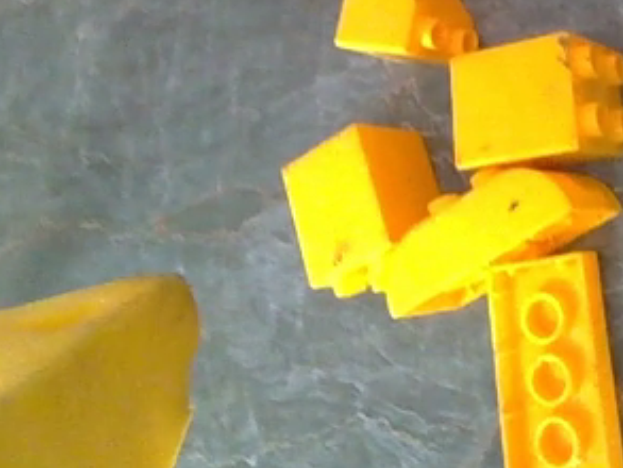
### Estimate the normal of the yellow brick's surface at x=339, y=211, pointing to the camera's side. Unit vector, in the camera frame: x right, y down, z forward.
[-0.71, -0.01, -0.71]

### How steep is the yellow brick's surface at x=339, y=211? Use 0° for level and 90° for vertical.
0 degrees

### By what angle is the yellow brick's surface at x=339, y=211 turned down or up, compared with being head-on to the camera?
2 degrees up

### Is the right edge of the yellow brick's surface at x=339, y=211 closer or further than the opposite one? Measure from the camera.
closer

